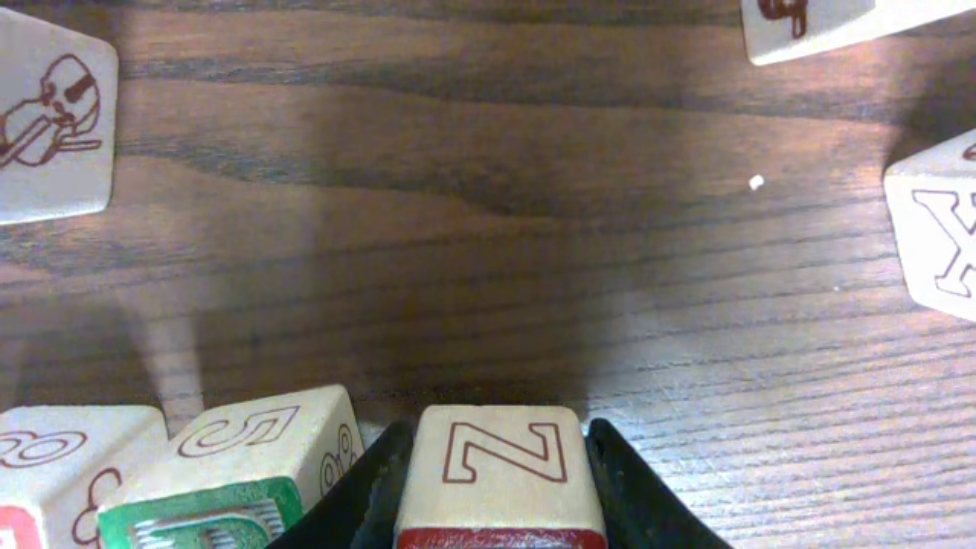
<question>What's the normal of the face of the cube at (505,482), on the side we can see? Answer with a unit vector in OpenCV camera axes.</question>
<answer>(0.01, -0.94, -0.35)</answer>
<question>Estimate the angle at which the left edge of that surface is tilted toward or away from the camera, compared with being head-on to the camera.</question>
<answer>Toward by 2 degrees</answer>
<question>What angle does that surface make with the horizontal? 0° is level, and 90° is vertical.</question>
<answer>82 degrees</answer>
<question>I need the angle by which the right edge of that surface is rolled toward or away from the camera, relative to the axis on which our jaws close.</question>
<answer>0 degrees</answer>
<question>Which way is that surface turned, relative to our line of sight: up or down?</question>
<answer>Up</answer>
